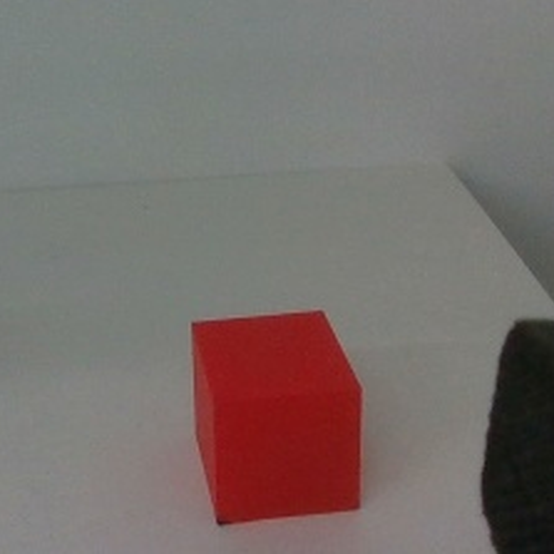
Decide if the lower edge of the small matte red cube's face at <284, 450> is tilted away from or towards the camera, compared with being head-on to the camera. Away from the camera
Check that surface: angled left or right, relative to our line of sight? Right
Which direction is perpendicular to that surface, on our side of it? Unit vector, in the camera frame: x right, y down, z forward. (0.23, 0.52, -0.83)
